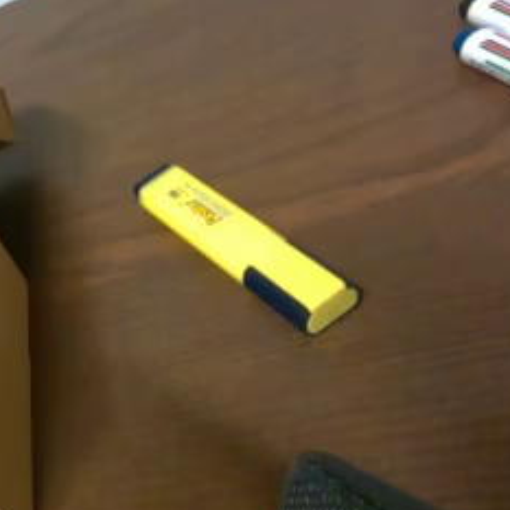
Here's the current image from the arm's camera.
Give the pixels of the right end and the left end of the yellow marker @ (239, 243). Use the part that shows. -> (342, 319) and (145, 174)
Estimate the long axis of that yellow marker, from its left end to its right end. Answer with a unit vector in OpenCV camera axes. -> [0.61, 0.49, -0.63]
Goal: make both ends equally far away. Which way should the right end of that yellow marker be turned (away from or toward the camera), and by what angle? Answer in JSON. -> {"turn": "away", "degrees": 41}
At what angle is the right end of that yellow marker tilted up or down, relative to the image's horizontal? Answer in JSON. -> {"direction": "down", "degrees": 36}
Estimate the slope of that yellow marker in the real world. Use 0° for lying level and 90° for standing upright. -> 0 deg
